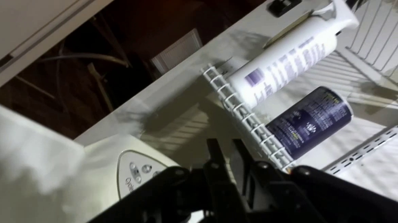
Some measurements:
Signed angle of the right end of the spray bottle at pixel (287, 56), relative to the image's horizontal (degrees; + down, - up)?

-40

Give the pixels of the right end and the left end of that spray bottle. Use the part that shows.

(347, 5) and (238, 96)

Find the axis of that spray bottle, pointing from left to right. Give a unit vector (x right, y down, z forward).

x=0.76, y=-0.64, z=0.05

